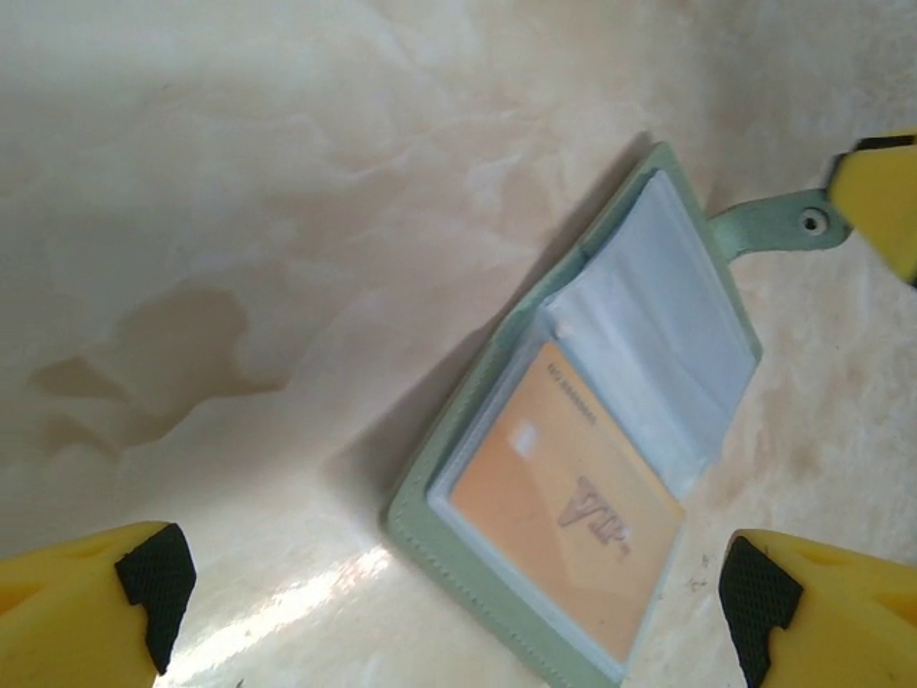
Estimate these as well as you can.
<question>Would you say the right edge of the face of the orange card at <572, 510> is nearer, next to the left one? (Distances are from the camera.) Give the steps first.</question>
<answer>Normal (right, down, forward): [0.60, -0.06, -0.80]
Result: No.</answer>
